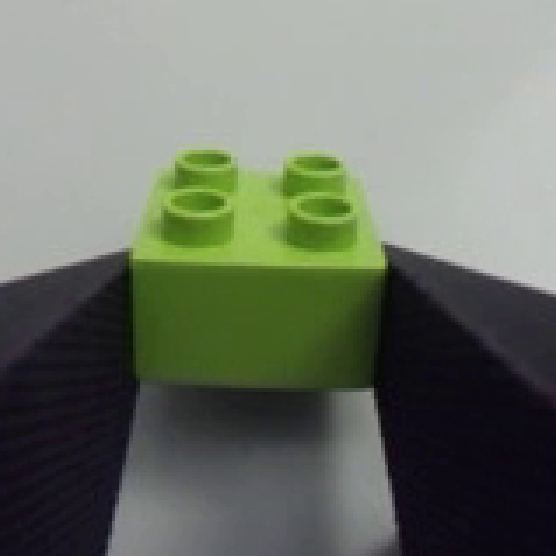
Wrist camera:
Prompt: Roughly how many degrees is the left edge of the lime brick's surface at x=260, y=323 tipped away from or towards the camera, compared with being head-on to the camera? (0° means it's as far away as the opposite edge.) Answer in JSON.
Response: {"direction": "away", "degrees": 2}

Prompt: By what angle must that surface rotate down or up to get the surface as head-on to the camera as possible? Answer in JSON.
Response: {"turn": "up", "degrees": 29}

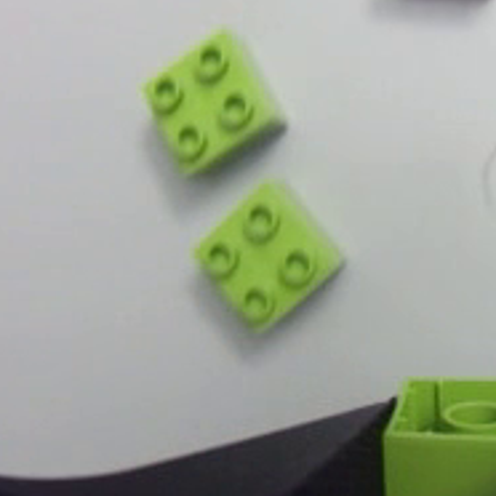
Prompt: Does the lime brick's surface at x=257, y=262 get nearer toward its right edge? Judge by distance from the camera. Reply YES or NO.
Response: YES

